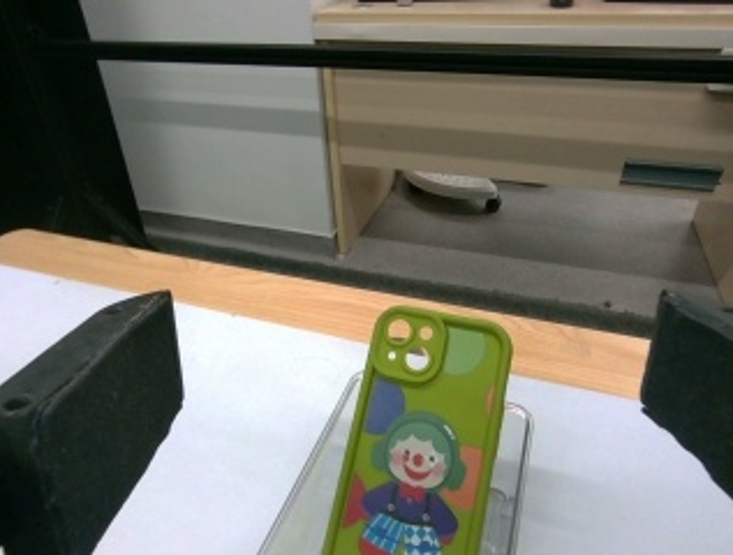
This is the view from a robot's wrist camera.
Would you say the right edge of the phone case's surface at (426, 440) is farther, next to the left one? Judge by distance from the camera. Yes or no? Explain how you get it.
Normal (right, down, forward): (-0.26, -0.31, -0.91)
Result: no
